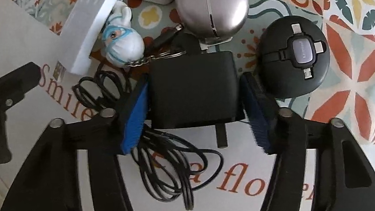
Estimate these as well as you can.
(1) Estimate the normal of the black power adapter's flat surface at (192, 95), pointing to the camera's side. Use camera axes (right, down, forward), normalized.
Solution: [-0.14, 0.13, -0.98]
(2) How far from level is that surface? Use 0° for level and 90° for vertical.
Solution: 5 degrees
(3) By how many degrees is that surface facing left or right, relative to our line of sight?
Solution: 6 degrees left
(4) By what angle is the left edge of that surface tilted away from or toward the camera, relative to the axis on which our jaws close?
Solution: 5 degrees away
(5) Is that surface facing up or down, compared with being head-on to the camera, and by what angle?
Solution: 4 degrees down
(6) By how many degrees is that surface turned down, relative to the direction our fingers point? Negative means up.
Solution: -31
